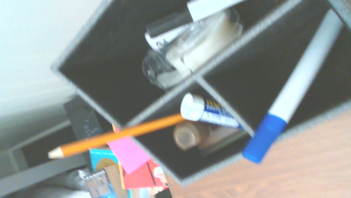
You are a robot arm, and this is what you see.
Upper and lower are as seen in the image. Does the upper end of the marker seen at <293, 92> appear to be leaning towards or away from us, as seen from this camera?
Away from us.
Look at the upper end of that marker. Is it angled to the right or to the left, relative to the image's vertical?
To the right.
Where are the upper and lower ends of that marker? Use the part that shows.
<340, 13> and <251, 161>
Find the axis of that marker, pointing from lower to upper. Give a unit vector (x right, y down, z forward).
[0.52, -0.84, 0.13]
